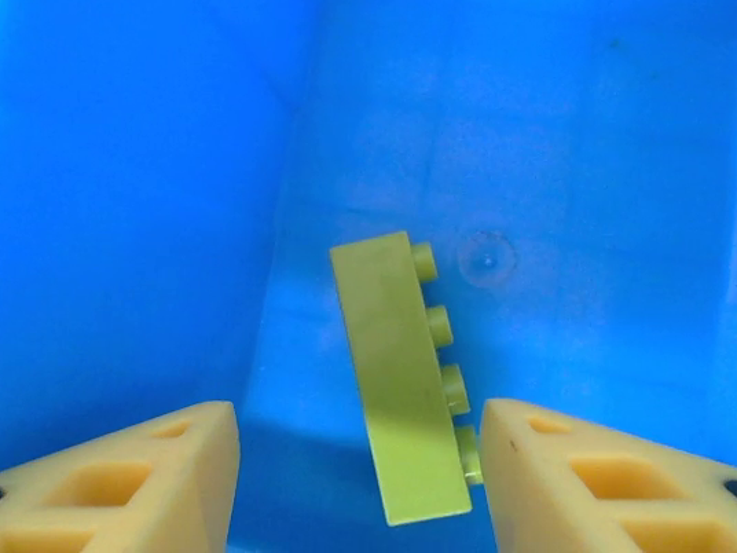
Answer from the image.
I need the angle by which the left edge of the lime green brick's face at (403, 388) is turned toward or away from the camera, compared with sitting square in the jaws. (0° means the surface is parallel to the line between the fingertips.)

away from the camera by 4 deg

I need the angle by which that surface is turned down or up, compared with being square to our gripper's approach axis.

up by 35 deg

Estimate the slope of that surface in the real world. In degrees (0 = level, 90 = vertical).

3 deg

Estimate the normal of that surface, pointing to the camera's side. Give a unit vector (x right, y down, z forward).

(-0.05, -0.06, -1.00)

